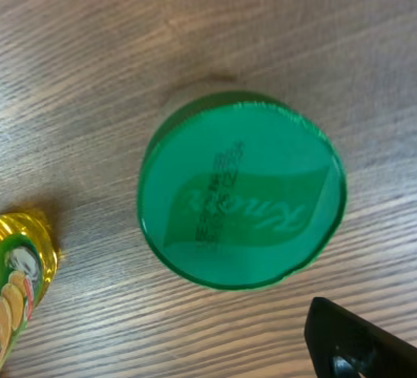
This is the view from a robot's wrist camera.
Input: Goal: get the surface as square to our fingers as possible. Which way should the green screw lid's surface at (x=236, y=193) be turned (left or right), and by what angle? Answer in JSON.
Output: {"turn": "right", "degrees": 5}
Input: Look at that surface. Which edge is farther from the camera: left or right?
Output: The right edge.
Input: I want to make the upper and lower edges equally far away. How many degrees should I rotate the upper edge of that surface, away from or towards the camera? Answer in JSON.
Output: {"turn": "away", "degrees": 23}
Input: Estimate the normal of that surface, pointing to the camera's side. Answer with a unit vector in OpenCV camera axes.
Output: (0.08, 0.37, -0.92)
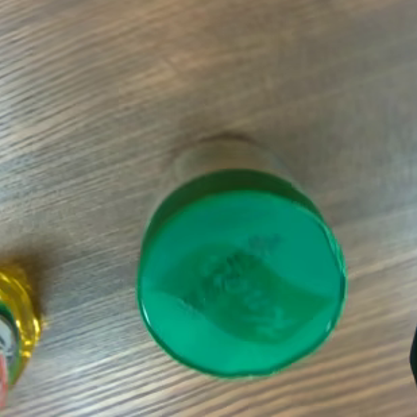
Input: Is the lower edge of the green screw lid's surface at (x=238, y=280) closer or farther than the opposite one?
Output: Farther.
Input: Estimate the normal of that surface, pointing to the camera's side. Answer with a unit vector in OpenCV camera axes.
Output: (0.03, 0.33, -0.94)
